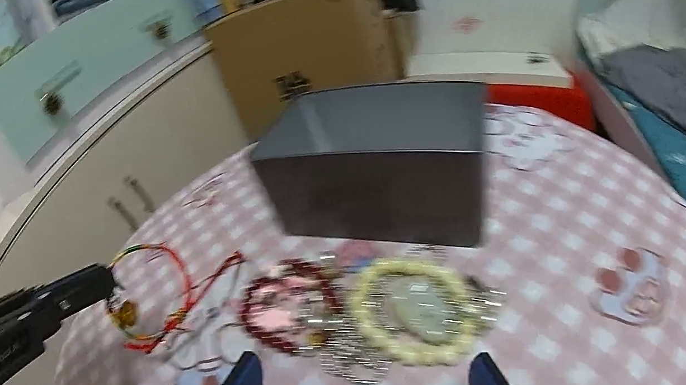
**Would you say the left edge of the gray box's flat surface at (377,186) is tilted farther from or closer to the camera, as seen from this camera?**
Farther

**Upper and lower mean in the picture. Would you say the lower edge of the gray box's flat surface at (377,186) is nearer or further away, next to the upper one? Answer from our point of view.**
Further away

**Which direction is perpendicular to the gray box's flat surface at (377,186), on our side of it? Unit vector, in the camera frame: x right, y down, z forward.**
(-0.31, 0.65, -0.69)

